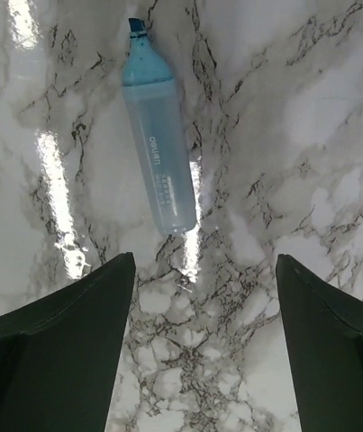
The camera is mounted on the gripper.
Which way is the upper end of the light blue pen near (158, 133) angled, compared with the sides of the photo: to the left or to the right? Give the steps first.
Ends: upper (136, 17); lower (177, 233)
Result: left
